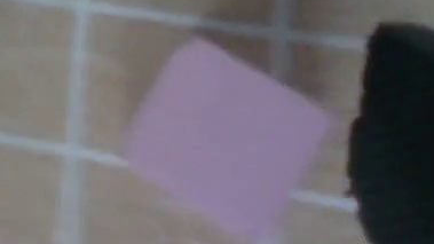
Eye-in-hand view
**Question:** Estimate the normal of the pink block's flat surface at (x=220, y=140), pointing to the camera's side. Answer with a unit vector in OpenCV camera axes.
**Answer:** x=-0.03, y=0.03, z=-1.00

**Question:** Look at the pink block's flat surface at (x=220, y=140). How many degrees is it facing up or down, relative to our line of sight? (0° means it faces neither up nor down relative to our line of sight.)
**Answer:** Down by 3°.

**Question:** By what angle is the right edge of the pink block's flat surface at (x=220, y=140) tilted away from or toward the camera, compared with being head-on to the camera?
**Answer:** Toward by 1°.

